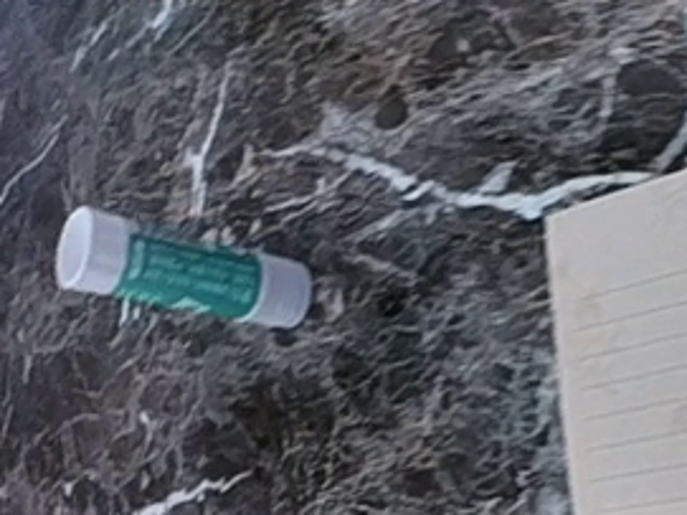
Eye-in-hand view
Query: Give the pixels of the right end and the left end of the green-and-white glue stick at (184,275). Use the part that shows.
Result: (310,300) and (57,250)
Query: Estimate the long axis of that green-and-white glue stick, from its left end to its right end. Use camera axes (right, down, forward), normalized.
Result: (0.76, 0.19, 0.62)
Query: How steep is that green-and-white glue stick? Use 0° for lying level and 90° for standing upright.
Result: 88 deg
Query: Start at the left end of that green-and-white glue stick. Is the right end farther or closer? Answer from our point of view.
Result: Farther
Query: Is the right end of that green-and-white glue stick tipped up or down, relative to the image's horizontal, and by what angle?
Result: Down by 11 deg
